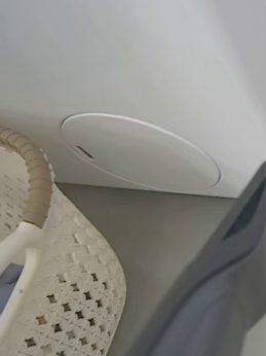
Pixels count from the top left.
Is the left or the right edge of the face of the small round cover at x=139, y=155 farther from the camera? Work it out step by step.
Normal (right, down, forward): x=-0.35, y=0.87, z=-0.36
Result: the left edge

